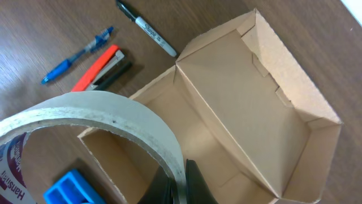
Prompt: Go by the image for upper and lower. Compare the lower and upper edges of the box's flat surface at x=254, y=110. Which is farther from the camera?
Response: upper

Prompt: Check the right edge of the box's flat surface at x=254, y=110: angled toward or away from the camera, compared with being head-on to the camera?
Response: away

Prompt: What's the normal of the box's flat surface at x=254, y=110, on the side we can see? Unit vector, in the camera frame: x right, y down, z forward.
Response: [0.38, -0.29, -0.88]

